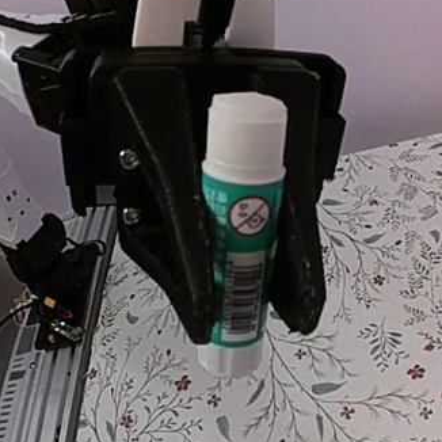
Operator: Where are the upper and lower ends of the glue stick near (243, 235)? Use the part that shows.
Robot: (250, 92) and (235, 377)
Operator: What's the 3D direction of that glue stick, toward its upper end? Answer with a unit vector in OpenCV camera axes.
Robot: [0.03, -0.91, -0.40]
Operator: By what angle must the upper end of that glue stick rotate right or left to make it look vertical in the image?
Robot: turn it left by 3 degrees
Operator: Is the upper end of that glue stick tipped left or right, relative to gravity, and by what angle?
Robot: right by 23 degrees
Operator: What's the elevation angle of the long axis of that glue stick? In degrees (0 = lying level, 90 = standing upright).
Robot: 65 degrees
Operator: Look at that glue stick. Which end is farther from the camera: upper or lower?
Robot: the lower end
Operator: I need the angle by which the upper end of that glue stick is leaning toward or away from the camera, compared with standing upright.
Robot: away from the camera by 12 degrees
